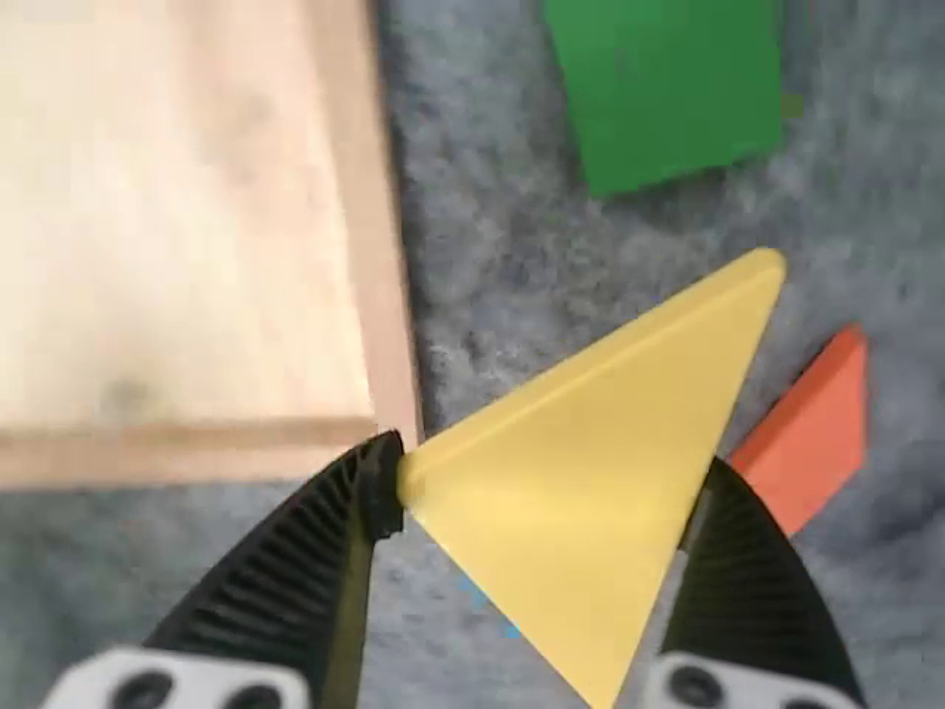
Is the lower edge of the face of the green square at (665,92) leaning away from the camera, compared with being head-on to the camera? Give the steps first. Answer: Normal (right, down, forward): (-0.02, 0.52, -0.85)
Result: Yes.
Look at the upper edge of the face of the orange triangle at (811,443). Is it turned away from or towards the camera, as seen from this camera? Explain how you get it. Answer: Normal (right, down, forward): (0.02, 0.49, -0.87)
Result: Towards.
